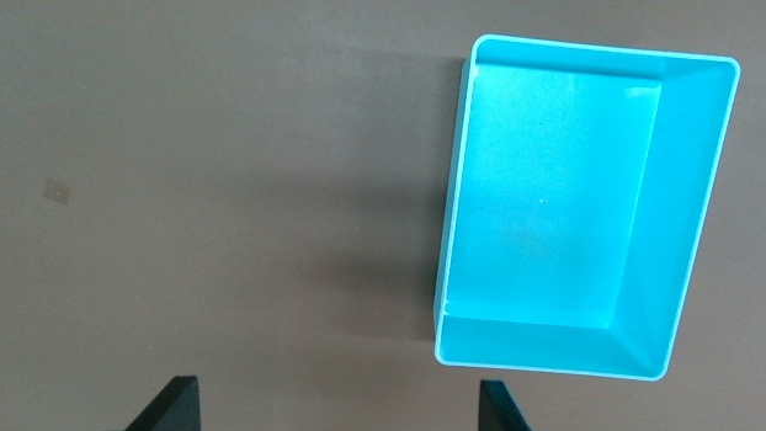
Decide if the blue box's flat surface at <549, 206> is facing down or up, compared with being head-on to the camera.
Down.
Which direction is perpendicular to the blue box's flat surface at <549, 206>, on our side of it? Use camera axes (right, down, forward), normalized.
(0.01, 0.20, -0.98)
